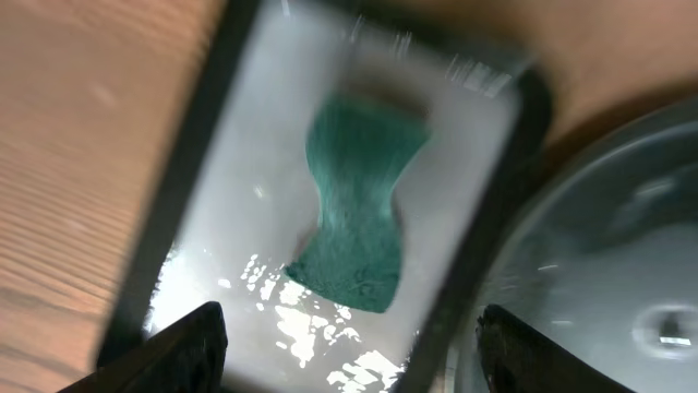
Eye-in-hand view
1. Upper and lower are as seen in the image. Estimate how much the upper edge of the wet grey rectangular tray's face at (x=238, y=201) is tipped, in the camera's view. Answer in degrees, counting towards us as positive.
6
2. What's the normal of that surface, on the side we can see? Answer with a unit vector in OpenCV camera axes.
[-0.05, 0.08, -1.00]
